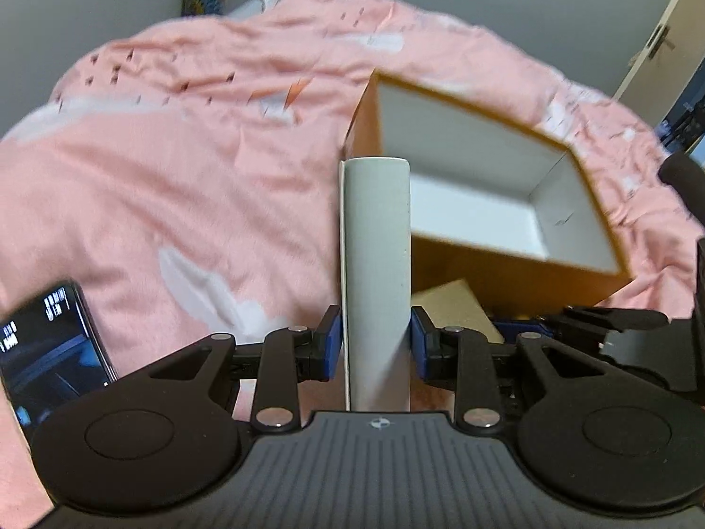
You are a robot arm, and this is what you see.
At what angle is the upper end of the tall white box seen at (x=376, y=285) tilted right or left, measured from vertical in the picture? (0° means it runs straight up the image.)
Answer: 0°
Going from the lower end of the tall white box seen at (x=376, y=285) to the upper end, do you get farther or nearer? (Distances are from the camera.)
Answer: nearer
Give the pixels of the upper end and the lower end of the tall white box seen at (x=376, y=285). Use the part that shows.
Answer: (x=376, y=157) and (x=377, y=412)
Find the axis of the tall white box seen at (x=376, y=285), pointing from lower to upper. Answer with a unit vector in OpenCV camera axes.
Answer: x=-0.01, y=-0.99, z=-0.13
